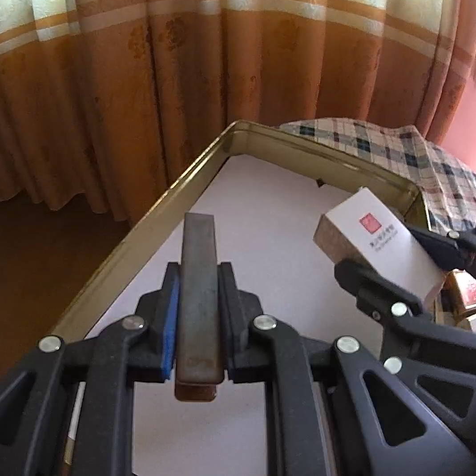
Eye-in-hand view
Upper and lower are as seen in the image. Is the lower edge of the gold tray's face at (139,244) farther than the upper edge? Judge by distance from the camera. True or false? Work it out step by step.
Normal (right, down, forward): x=0.92, y=0.37, z=-0.16
Result: True
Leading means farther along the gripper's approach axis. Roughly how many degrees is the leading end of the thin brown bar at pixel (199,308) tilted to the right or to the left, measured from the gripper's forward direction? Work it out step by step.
Ends: upper (198,213); lower (200,402)
Axis, lower to upper (right, down, forward): x=-0.12, y=-0.69, z=0.71
Fingers: x=-0.15, y=-0.39, z=0.91
Result: 0°
